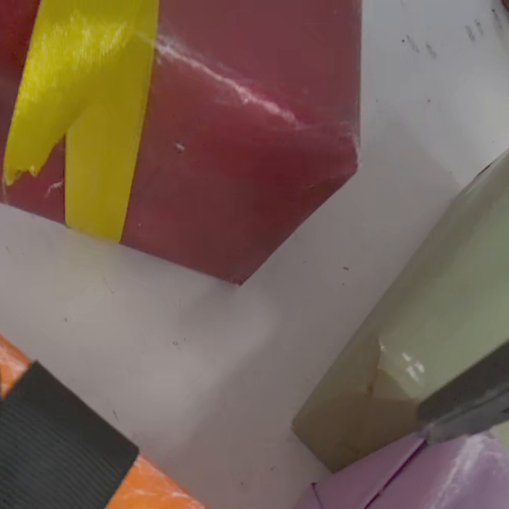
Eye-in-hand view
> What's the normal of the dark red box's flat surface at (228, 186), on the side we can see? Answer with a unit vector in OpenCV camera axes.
x=-0.06, y=0.84, z=-0.53
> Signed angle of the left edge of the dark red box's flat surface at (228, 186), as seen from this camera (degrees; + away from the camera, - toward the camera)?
7
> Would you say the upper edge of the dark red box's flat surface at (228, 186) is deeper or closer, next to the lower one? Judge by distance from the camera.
Closer
